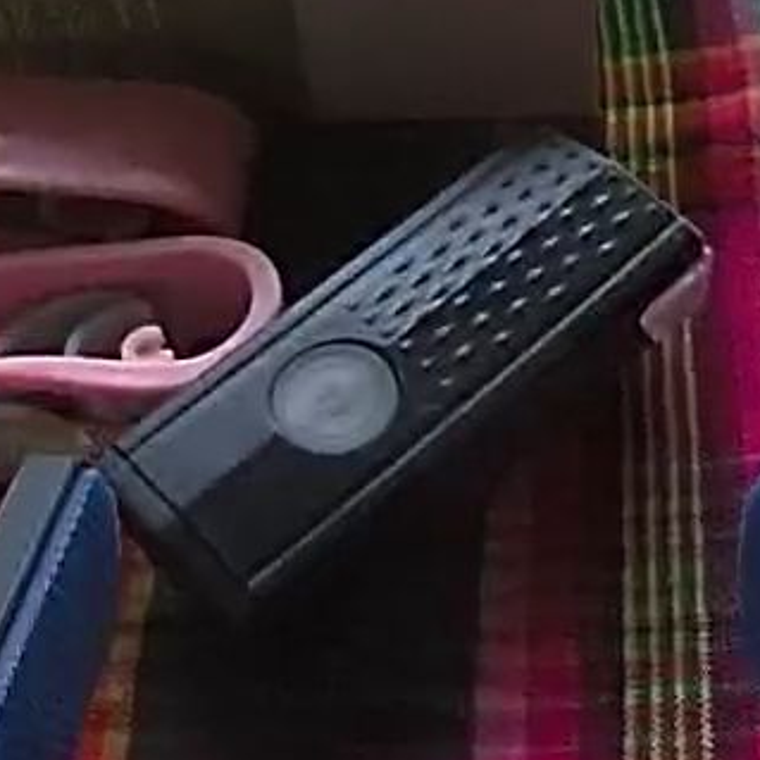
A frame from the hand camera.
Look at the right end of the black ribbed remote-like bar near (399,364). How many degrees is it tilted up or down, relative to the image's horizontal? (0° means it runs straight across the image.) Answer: up by 38 degrees
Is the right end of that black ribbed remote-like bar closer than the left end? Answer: no
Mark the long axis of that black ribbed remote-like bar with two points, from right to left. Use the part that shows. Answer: (647,166) and (148,558)
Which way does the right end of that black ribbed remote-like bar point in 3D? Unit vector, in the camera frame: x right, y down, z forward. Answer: x=0.76, y=-0.60, z=0.26
